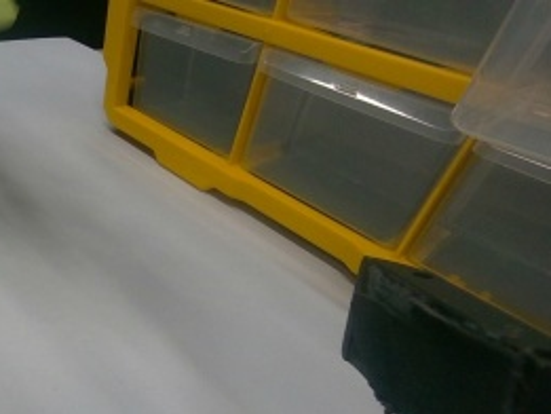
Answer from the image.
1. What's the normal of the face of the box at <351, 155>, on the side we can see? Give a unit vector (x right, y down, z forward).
[-0.57, 0.29, -0.77]
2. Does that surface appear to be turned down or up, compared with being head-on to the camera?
Down
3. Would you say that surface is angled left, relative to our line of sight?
Yes
